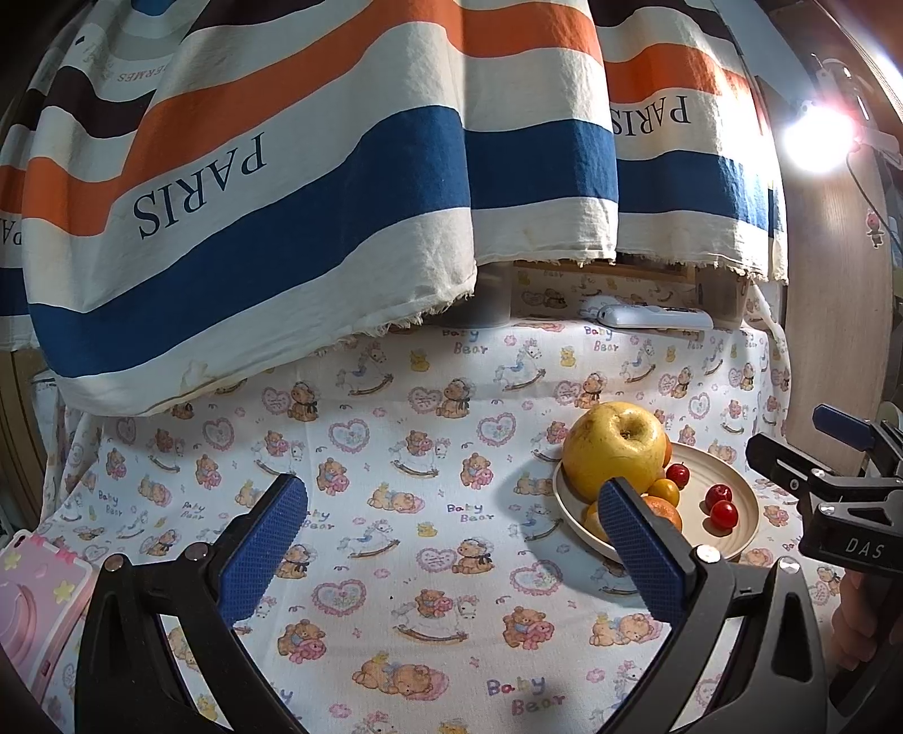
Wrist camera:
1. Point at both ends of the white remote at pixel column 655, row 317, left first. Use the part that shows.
column 597, row 316 and column 713, row 320
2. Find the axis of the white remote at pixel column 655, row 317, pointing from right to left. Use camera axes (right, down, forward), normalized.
x=-1.00, y=0.04, z=0.01
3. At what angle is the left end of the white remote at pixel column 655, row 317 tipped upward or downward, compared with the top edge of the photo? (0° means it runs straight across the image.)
2 degrees up
